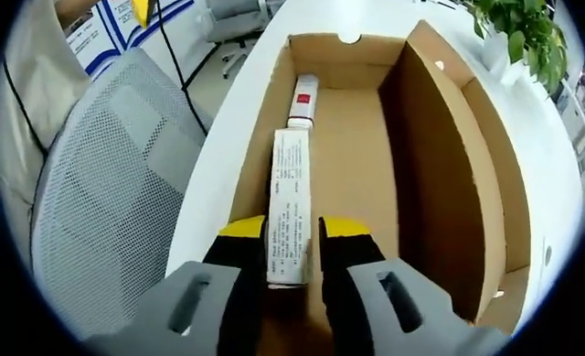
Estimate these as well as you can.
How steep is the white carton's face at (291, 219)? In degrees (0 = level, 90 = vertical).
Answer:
8 degrees
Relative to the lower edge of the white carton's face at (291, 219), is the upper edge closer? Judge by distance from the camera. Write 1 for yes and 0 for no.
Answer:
0
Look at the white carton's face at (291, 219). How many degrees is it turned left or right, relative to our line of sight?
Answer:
0 degrees
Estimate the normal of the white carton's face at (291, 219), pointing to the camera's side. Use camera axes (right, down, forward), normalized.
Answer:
[0.00, -0.43, -0.90]
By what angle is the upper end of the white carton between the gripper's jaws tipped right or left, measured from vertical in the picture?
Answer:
2 degrees right
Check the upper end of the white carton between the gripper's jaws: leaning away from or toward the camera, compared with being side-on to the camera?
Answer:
away
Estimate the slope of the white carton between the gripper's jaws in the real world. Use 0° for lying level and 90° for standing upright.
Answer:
1 degree
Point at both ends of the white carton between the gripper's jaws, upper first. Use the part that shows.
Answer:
(292, 129) and (286, 284)
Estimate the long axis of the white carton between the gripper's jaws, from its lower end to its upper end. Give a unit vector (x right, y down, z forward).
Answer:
[0.03, -0.90, 0.43]
